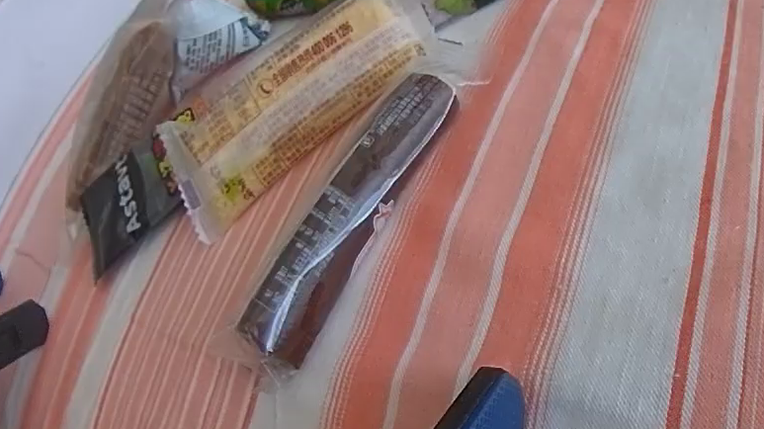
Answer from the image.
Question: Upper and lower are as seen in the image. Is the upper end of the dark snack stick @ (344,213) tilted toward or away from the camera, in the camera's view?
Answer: Away from the camera

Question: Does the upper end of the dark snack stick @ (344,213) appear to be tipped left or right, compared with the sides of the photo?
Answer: Right

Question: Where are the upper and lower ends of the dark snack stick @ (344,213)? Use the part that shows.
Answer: (438,76) and (266,359)

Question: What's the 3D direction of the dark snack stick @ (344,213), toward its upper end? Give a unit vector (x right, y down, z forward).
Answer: [0.51, -0.79, 0.32]

